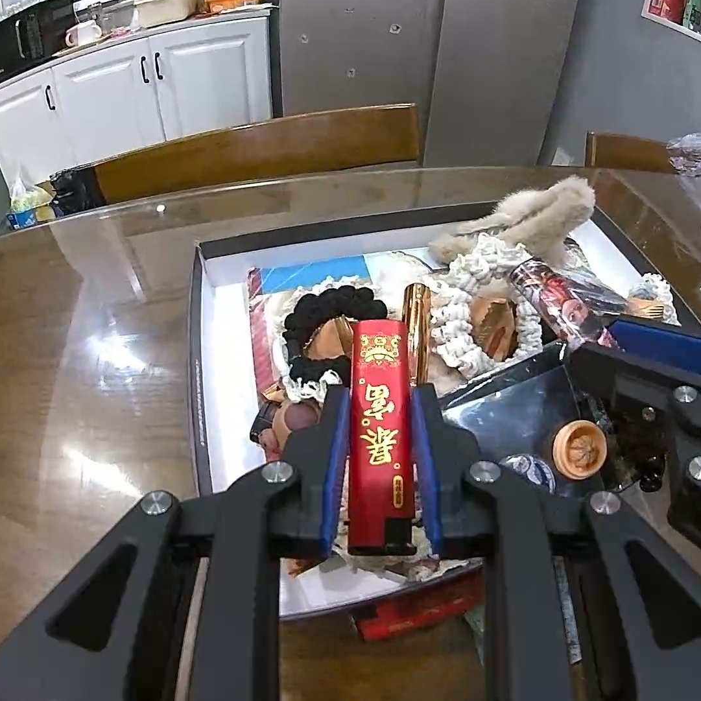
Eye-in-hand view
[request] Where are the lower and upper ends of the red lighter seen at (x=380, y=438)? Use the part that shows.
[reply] (x=381, y=555) and (x=380, y=320)
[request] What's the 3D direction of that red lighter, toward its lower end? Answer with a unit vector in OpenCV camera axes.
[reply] [-0.04, 0.88, -0.48]
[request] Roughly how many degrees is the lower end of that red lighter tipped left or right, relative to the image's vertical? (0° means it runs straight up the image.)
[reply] 0°
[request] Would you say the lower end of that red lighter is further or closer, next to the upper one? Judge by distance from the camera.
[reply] closer
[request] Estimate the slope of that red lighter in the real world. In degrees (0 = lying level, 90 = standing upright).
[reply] 5°
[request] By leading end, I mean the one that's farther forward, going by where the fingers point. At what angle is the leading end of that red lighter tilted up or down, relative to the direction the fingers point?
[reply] 37° up
